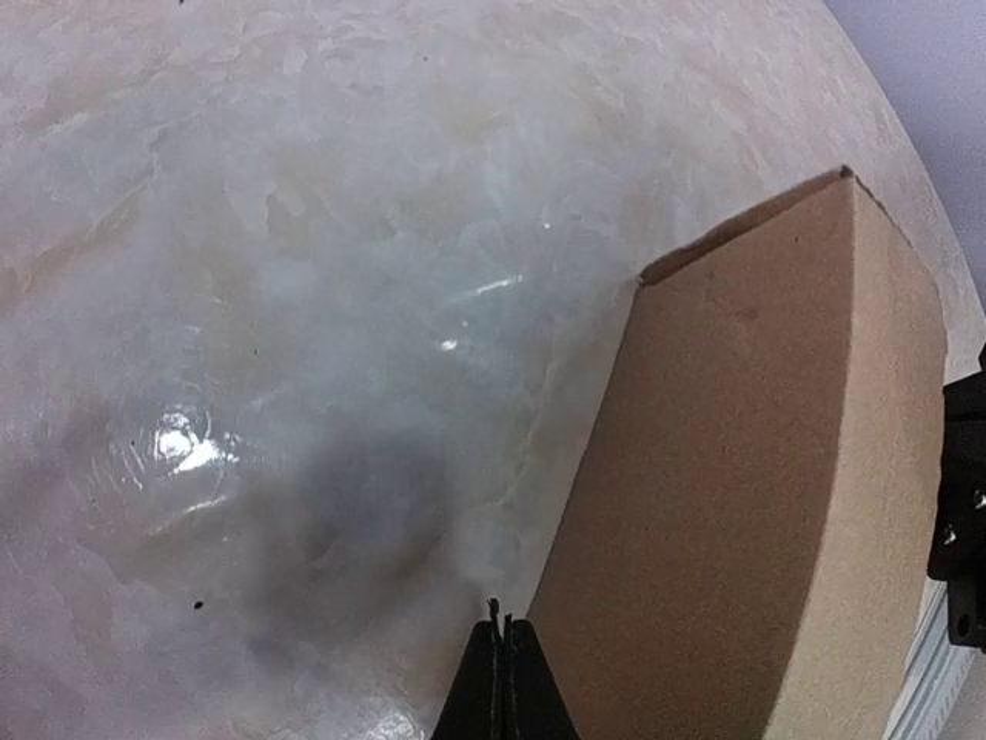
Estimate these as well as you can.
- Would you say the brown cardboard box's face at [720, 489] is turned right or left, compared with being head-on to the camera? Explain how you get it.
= Normal (right, down, forward): x=-0.84, y=-0.45, z=-0.29
Result: left
